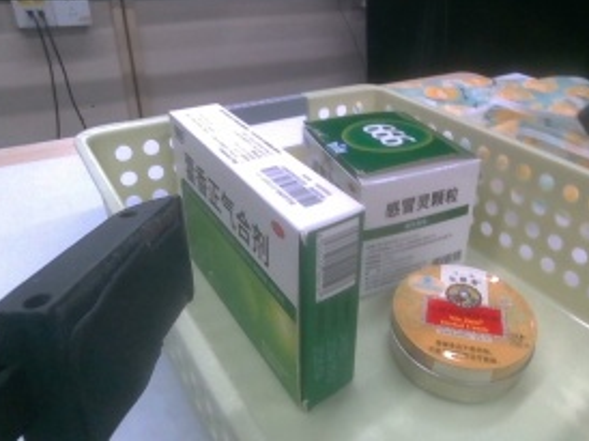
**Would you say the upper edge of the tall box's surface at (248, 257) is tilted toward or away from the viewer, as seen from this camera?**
toward

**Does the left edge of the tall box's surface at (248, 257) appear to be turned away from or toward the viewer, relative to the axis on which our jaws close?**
away

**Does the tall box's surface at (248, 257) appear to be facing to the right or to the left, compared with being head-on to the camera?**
left

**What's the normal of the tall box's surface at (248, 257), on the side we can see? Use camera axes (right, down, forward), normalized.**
[-0.85, 0.27, -0.45]

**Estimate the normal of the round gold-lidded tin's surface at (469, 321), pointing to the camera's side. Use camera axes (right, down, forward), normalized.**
[-0.04, -0.80, -0.59]

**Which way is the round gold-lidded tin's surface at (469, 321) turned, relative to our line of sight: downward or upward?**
up

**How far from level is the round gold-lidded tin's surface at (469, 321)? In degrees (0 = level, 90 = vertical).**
1°

